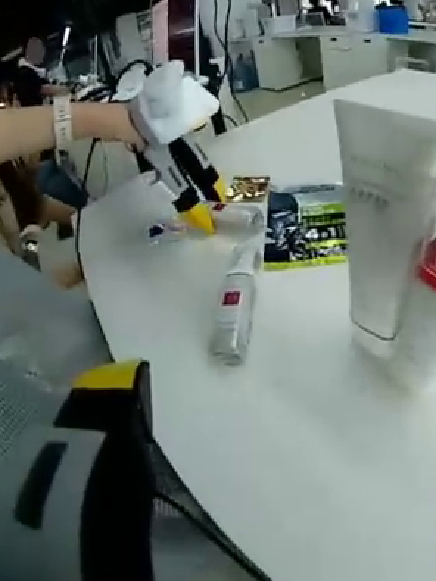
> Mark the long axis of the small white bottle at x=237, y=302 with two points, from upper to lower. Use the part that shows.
x=250, y=240 and x=226, y=364
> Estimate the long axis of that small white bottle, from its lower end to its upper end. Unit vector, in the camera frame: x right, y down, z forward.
x=0.20, y=-0.76, z=0.62
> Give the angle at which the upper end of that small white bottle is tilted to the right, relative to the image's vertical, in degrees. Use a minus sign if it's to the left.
11
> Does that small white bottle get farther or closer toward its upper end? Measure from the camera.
Farther
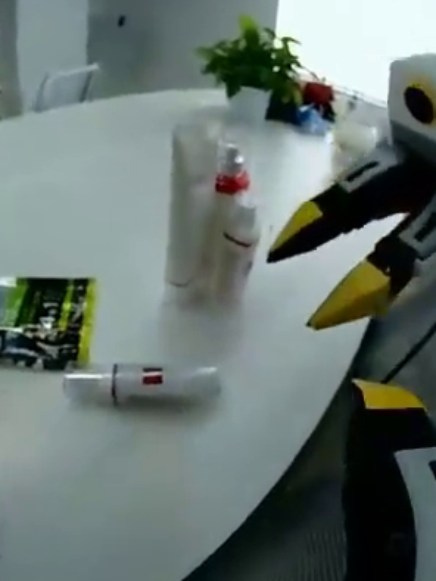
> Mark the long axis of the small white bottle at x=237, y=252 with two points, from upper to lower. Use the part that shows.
x=249, y=201 and x=223, y=303
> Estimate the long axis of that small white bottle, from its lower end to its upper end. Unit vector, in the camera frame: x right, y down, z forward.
x=0.19, y=-0.75, z=-0.63
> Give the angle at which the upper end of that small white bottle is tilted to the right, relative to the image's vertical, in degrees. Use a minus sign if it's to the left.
14
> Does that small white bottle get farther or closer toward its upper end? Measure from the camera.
Closer
